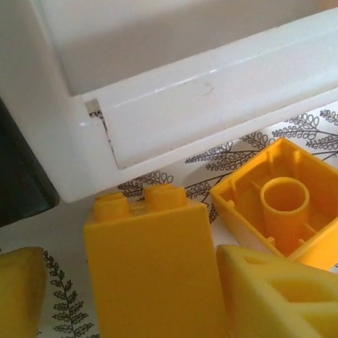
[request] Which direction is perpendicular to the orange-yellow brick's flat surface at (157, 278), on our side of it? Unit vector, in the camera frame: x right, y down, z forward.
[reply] [0.22, 0.02, -0.97]
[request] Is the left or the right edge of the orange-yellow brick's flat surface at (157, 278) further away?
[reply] the right edge
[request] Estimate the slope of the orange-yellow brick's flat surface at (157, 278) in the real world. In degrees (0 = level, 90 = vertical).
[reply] 1 deg
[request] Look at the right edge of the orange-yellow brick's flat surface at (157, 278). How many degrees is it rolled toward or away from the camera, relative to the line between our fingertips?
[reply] away from the camera by 5 deg
